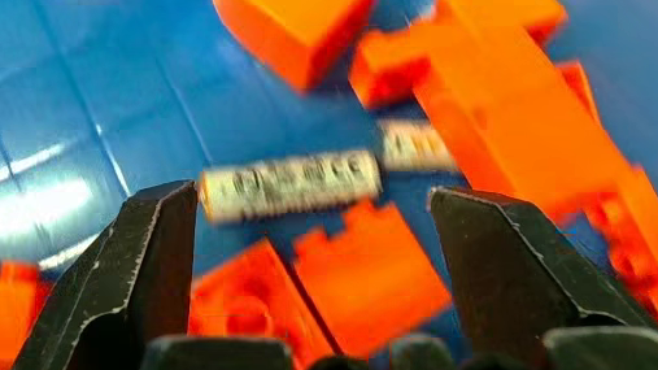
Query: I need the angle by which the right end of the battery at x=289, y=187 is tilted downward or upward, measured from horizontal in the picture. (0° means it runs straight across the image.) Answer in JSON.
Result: {"direction": "up", "degrees": 10}
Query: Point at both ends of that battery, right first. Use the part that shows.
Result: x=379, y=170 and x=201, y=203
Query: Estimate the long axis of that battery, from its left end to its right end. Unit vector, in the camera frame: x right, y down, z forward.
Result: x=0.96, y=-0.18, z=0.20
